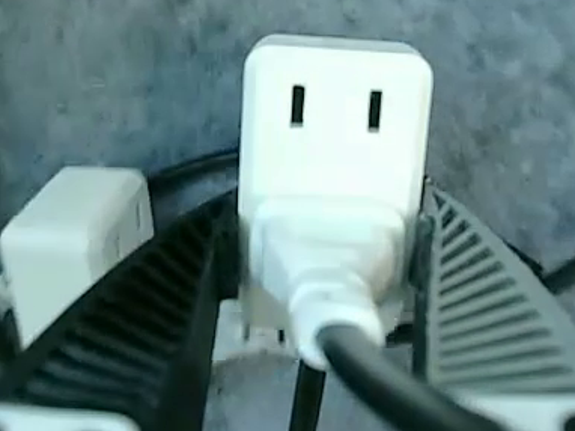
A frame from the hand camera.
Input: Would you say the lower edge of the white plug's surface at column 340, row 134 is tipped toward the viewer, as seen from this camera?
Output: No
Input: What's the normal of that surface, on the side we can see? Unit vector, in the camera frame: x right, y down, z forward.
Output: x=-0.15, y=0.34, z=-0.93
